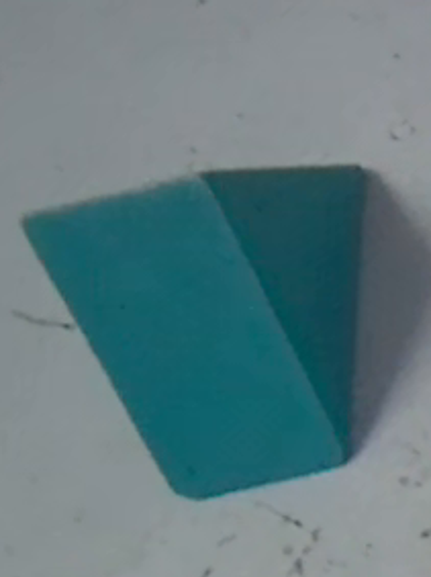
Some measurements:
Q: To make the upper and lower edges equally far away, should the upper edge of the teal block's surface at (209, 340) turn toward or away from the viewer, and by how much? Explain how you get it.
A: Normal (right, down, forward): x=-0.54, y=0.17, z=-0.83
Result: turn it 13° away from the viewer
